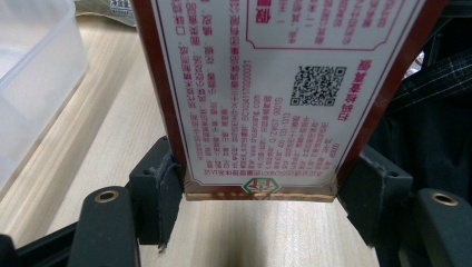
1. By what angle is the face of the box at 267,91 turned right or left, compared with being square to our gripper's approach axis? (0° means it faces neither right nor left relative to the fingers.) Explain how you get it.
Normal (right, down, forward): x=-0.02, y=0.67, z=-0.74
Fingers: x=0.00, y=-0.30, z=0.95
Result: Left by 1 deg
